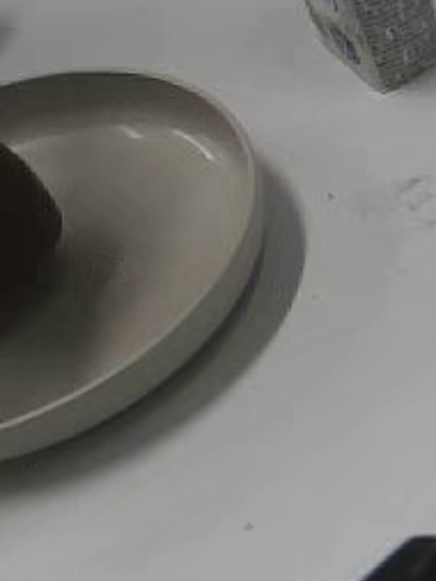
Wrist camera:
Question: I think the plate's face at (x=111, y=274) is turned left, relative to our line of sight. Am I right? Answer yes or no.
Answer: Yes.

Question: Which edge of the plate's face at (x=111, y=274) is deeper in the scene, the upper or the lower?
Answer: Upper.

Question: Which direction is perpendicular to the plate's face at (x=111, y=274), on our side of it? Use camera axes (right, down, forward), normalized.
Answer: (-0.41, -0.63, -0.66)

